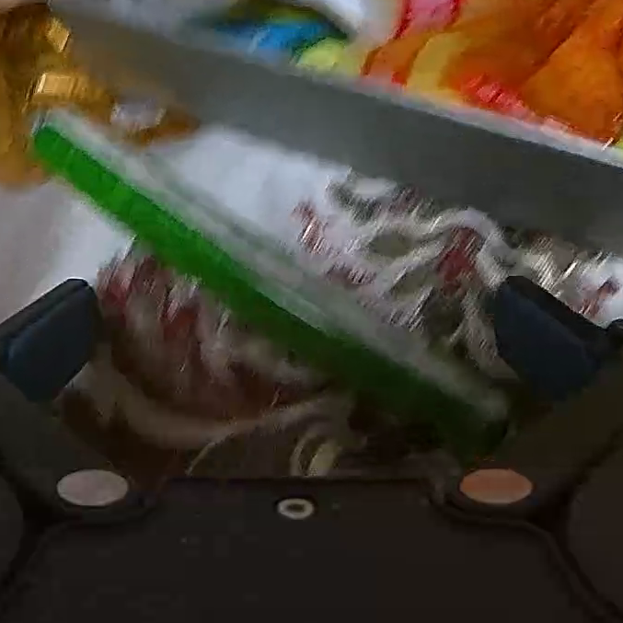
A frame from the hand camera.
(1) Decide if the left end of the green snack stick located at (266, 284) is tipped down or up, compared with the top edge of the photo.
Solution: up
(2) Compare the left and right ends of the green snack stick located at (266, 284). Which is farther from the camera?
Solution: the left end
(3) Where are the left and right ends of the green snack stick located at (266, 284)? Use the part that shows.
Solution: (36, 122) and (505, 431)
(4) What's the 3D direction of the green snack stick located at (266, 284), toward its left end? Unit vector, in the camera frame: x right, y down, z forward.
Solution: (-0.82, -0.54, 0.18)
